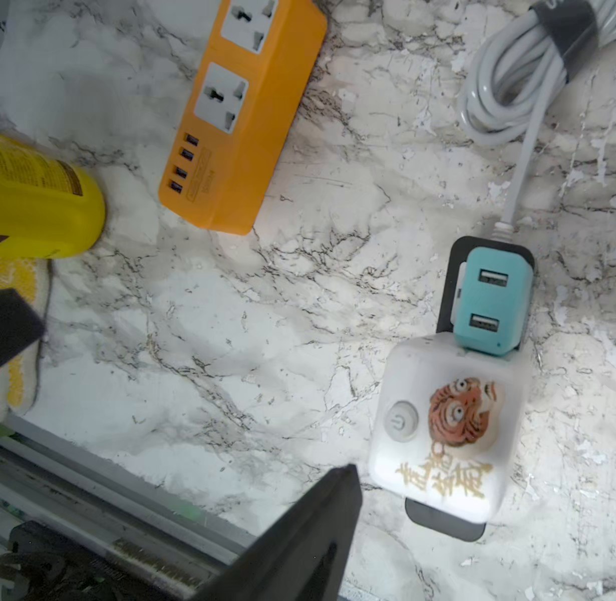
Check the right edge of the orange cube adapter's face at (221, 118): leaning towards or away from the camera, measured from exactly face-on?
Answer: towards
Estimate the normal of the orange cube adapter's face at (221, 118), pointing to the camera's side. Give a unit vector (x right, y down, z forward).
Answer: x=-0.61, y=0.04, z=-0.79
